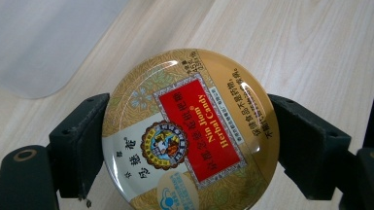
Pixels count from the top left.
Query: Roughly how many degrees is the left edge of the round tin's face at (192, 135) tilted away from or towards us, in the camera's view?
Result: 8° towards
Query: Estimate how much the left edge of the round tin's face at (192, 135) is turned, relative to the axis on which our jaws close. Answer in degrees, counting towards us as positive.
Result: 1
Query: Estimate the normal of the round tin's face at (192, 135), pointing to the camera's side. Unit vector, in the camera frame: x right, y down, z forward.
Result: [0.11, -0.09, -0.99]
